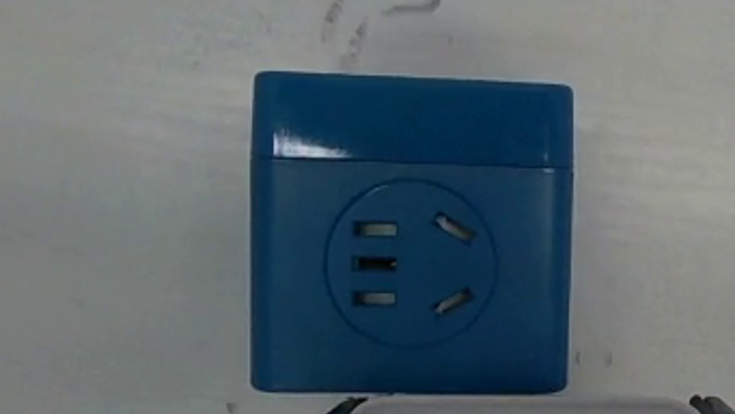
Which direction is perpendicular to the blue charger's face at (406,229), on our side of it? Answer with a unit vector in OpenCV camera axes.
(-0.14, -0.02, -0.99)

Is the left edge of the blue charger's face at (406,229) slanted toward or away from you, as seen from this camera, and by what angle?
Away from me by 6°.

